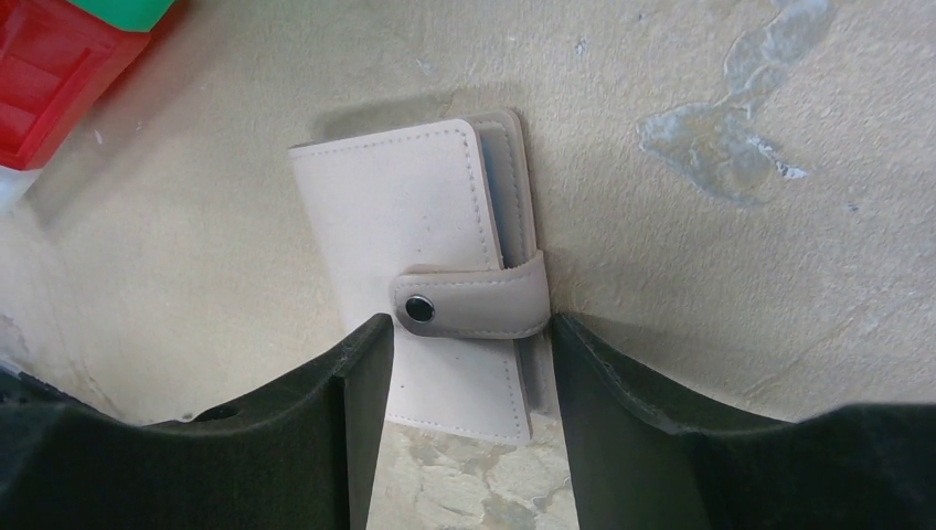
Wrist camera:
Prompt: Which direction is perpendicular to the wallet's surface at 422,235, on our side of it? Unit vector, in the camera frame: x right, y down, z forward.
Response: (-0.43, 0.32, -0.85)

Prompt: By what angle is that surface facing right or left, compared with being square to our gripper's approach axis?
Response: 27° left.

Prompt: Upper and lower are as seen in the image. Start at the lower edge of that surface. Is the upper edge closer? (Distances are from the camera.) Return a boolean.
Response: True

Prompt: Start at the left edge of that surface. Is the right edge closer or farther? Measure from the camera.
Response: Closer.

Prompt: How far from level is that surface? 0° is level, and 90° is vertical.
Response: 5°.

